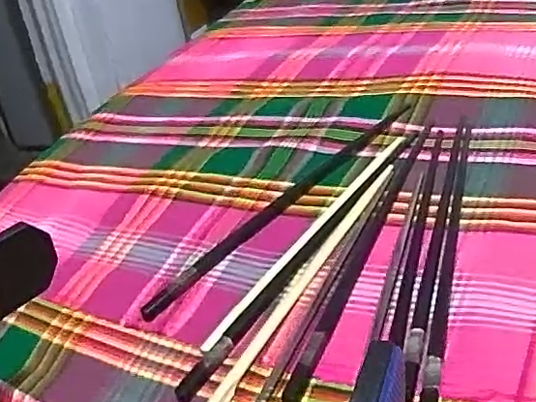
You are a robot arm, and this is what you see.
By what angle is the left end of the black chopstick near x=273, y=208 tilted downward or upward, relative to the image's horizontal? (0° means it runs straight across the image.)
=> 38 deg downward
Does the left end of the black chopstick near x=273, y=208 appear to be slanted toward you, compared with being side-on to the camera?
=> yes
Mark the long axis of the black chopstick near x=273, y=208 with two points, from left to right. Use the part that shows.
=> x=142, y=316 and x=410, y=105
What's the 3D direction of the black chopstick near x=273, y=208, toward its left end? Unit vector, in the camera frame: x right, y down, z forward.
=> (-0.72, 0.54, -0.43)
